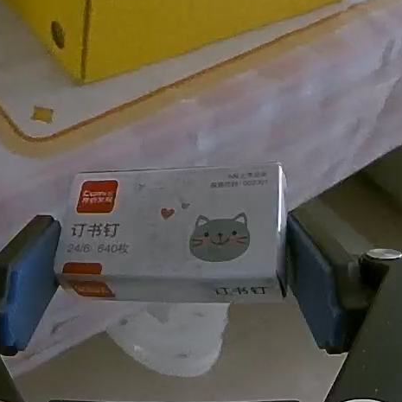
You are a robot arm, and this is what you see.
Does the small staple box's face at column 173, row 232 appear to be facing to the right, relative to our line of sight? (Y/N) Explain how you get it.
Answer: Normal (right, down, forward): x=-0.21, y=-0.58, z=-0.79
Result: N
